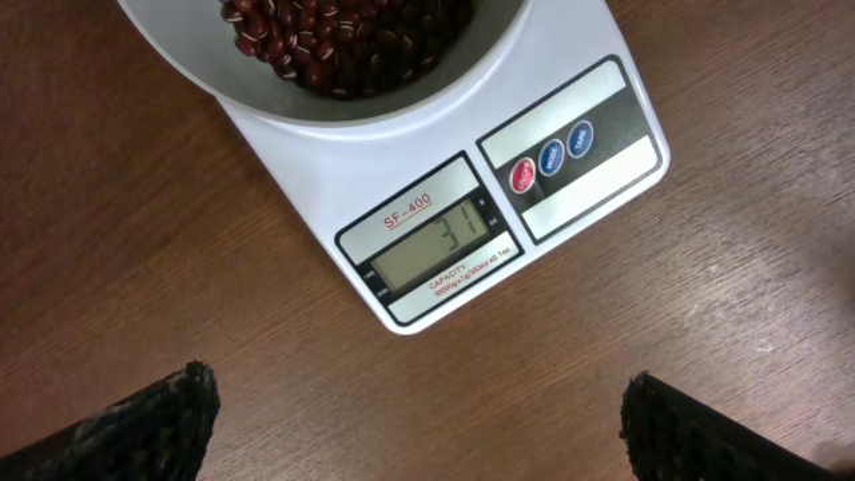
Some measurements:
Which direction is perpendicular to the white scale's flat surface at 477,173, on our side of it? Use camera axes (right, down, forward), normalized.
(0.09, 0.28, -0.96)
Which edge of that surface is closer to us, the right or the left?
Left
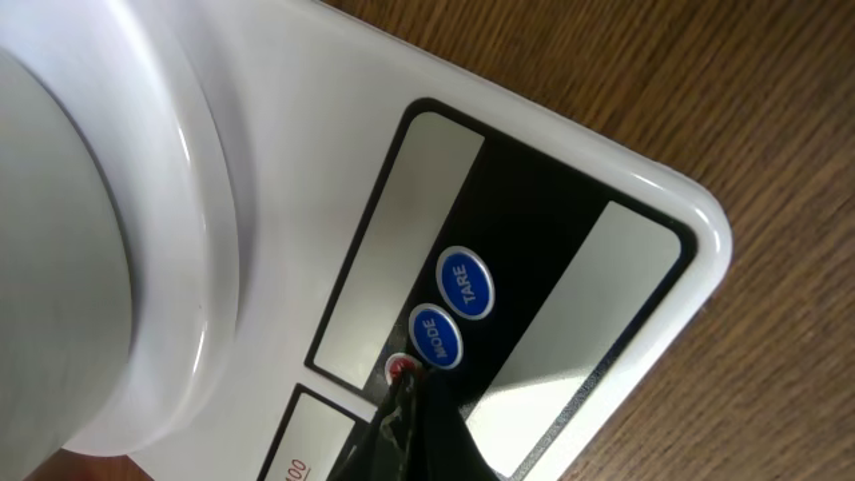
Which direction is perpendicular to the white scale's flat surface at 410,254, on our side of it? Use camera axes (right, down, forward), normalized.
(-0.31, 0.26, -0.92)
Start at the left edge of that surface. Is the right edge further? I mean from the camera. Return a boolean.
False
